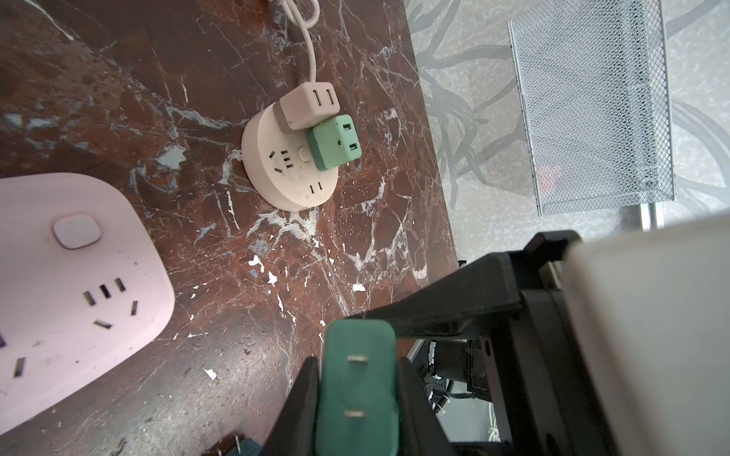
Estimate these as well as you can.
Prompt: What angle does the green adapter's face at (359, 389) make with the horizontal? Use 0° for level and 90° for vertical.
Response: 55 degrees

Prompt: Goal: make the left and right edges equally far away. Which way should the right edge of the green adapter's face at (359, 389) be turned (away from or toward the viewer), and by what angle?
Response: turn it toward the viewer by 1 degree

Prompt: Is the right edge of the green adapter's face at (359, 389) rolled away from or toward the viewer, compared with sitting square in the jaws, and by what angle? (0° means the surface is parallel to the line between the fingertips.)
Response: away by 1 degree

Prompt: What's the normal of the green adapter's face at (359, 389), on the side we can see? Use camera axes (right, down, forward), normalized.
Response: x=0.03, y=-0.61, z=-0.79

